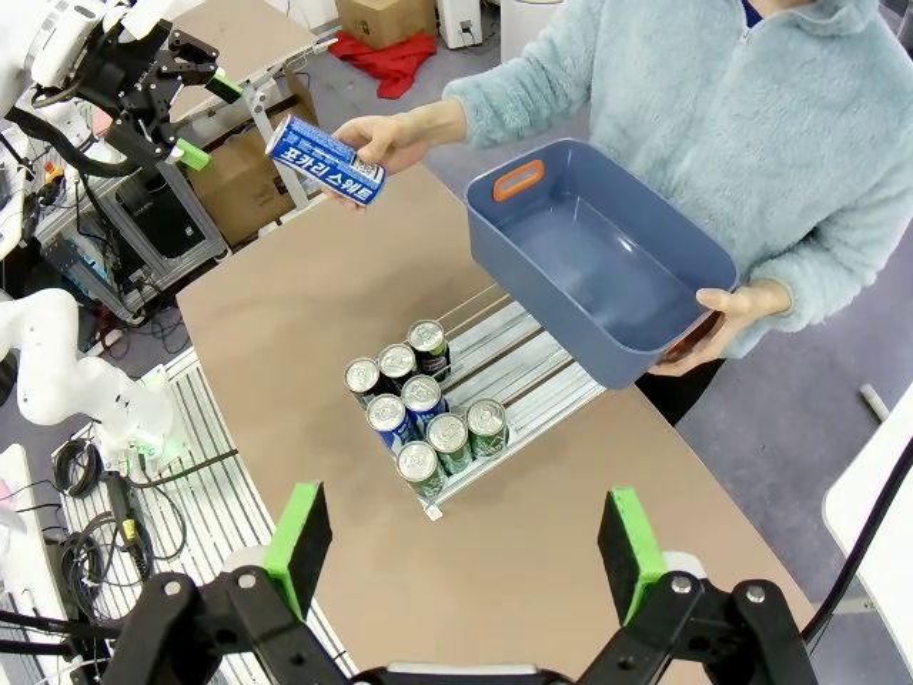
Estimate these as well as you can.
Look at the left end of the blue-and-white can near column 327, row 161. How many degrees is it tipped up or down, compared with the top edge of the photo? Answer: 30° up
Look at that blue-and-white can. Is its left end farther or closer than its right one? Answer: Closer
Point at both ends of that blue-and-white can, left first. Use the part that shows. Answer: column 274, row 132 and column 379, row 192
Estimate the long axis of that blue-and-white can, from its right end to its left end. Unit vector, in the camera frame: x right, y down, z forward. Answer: x=-0.72, y=-0.34, z=-0.61
